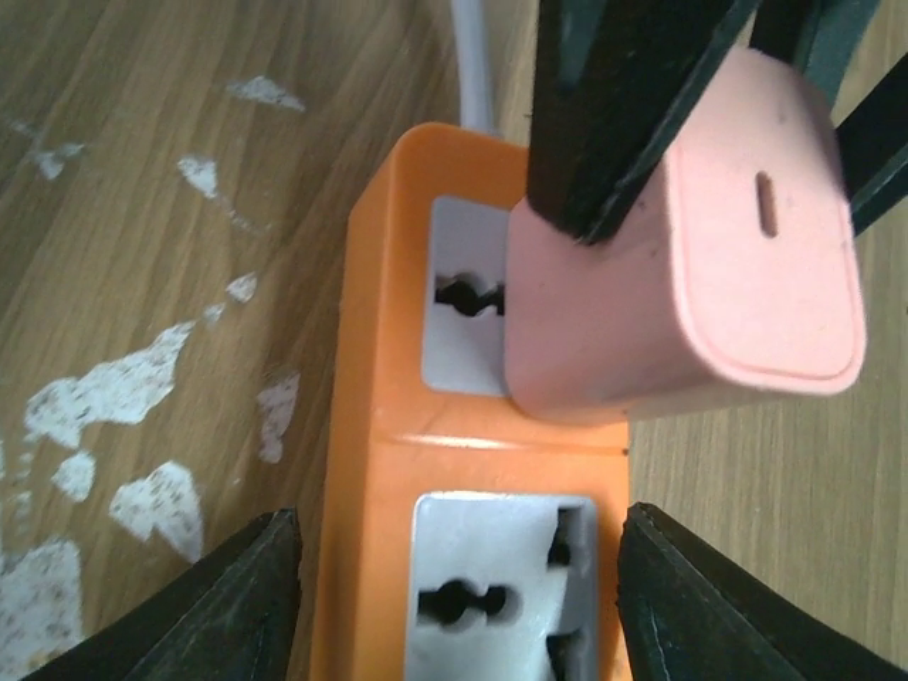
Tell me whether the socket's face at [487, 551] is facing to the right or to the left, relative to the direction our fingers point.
to the right
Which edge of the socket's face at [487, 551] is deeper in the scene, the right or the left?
the right edge
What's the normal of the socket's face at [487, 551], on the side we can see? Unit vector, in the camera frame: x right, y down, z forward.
x=0.35, y=-0.19, z=-0.92
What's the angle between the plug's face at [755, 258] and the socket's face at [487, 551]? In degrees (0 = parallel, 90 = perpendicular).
4 degrees
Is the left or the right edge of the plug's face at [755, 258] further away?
the right edge
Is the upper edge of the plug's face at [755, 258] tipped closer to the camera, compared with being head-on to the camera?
nope
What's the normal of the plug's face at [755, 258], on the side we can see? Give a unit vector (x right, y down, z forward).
x=0.31, y=-0.24, z=-0.92
